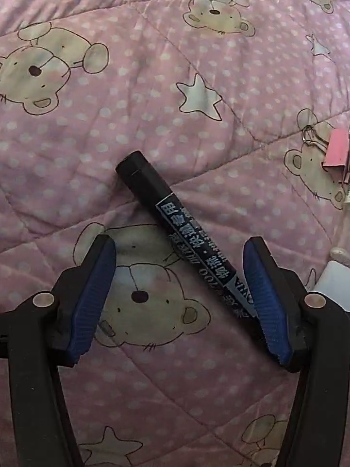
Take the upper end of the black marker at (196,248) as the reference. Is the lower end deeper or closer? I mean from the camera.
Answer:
Deeper
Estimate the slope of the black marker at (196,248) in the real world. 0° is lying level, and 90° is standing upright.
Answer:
3°
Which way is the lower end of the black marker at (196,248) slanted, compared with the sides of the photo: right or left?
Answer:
Right
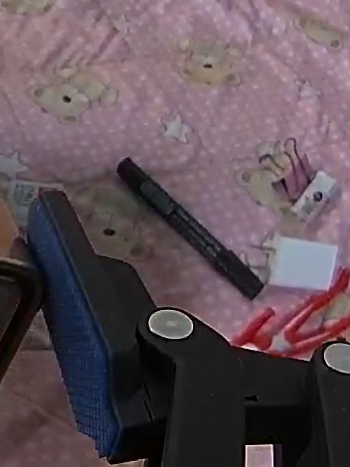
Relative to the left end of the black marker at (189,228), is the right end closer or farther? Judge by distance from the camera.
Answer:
Closer
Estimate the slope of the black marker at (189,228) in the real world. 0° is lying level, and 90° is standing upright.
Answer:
1°
